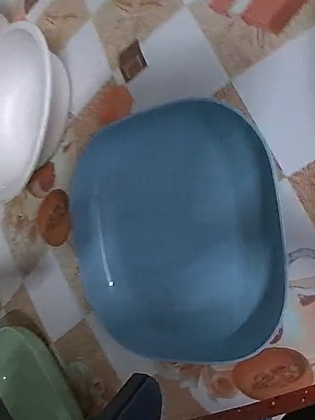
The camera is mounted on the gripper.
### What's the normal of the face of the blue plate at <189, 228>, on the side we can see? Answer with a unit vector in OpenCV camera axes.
x=-0.60, y=0.12, z=-0.79

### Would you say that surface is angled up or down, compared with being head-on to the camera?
down

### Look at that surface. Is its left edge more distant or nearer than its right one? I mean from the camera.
more distant

